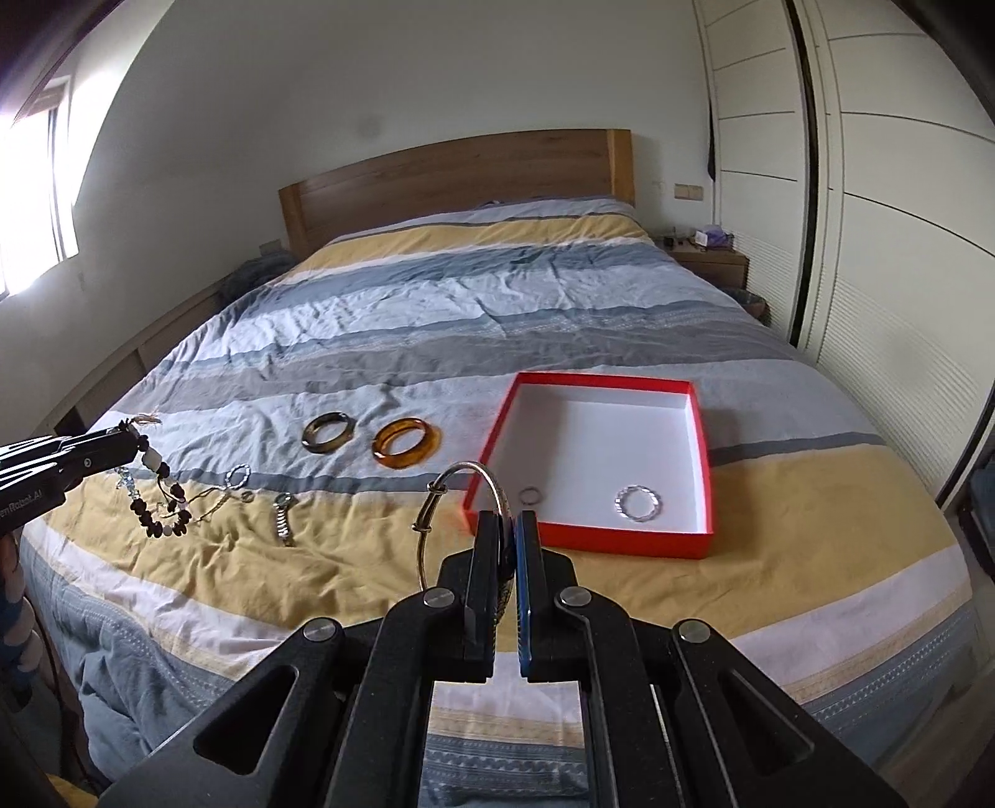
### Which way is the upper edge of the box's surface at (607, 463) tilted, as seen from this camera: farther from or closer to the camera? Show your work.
Normal (right, down, forward): [-0.14, -0.79, -0.60]
Result: farther

